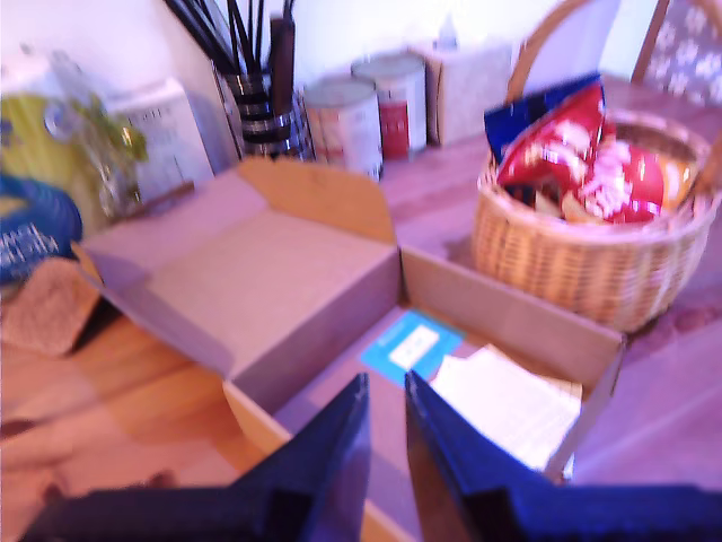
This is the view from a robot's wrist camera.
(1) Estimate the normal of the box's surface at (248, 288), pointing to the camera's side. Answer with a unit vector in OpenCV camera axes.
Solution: (-0.09, -0.74, -0.66)
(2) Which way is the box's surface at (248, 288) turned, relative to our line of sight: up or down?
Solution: up
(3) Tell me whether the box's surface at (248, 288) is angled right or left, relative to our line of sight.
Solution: left
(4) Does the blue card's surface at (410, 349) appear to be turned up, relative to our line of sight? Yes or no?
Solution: yes
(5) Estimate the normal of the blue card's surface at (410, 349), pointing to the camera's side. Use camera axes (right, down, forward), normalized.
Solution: (-0.11, -0.78, -0.62)
